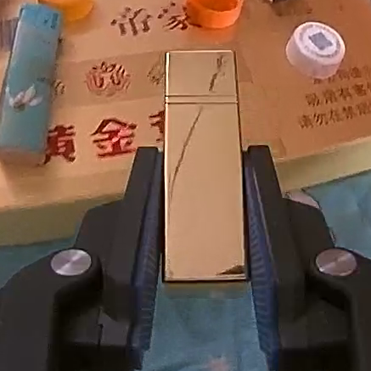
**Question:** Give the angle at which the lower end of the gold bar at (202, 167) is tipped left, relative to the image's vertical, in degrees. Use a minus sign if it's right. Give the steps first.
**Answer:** Ends: lower (203, 282); upper (201, 51)
Result: -1

